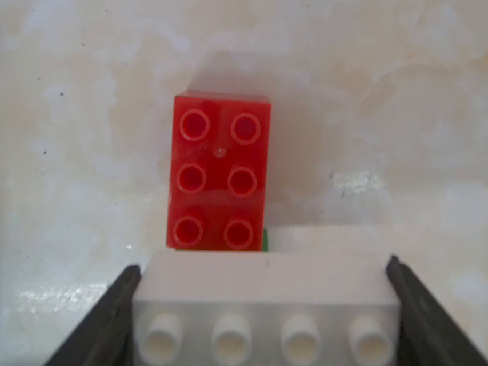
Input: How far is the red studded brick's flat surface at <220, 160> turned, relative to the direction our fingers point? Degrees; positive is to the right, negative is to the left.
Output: 3
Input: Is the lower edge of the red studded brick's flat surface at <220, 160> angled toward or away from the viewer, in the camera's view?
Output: Away
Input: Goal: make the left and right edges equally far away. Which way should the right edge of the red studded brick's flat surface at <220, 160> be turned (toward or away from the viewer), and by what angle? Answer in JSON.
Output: {"turn": "away", "degrees": 4}
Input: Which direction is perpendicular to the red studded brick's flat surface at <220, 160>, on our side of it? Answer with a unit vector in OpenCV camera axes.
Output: x=-0.01, y=0.30, z=-0.95
